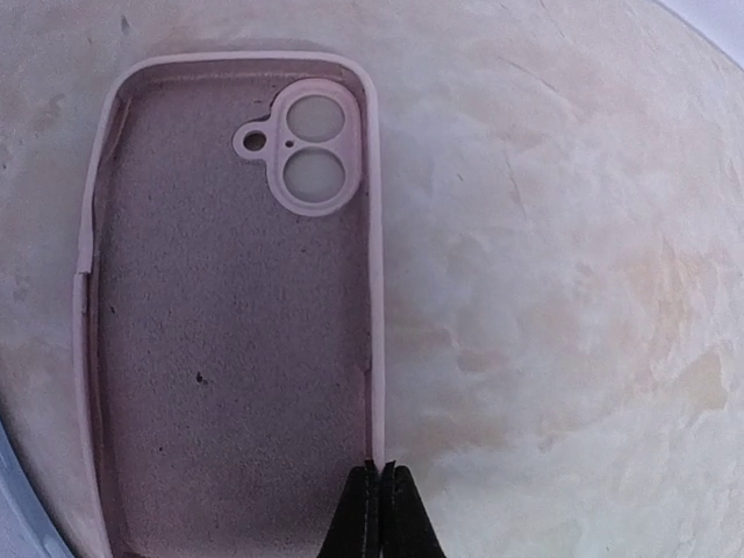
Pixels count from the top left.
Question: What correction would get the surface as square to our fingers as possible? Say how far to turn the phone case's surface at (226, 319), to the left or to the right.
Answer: turn it to the left by 11°

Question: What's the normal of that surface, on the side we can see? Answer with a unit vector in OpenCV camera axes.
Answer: [0.15, -0.11, -0.98]

